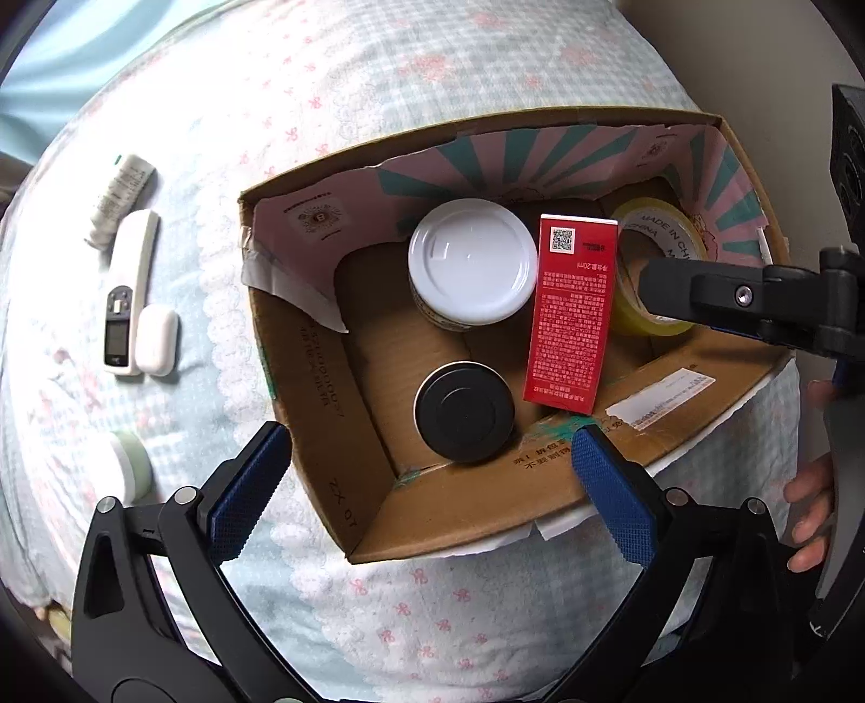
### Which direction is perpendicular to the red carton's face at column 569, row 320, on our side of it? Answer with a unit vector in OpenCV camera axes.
[-0.54, 0.24, -0.81]

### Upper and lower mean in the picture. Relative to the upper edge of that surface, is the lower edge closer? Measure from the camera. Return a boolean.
false

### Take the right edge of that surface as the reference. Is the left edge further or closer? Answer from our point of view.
further

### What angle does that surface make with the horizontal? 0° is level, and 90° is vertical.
36°

